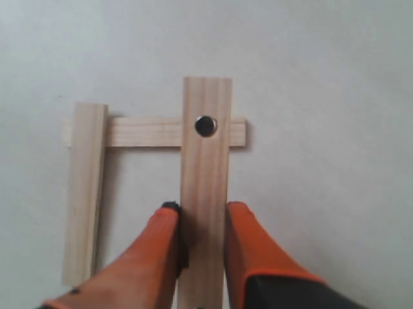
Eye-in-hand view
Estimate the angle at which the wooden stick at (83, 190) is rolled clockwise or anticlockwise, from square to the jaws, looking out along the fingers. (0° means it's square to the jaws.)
3 degrees clockwise.
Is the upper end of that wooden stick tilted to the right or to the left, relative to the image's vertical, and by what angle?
4 degrees to the right.
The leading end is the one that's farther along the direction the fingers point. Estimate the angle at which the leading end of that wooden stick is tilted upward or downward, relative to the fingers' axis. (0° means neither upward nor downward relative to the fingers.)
71 degrees upward.
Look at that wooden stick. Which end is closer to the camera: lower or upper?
The upper end.
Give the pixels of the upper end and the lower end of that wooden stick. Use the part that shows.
(89, 103) and (77, 285)
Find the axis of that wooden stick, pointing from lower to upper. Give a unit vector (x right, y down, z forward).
x=0.08, y=-0.99, z=-0.07
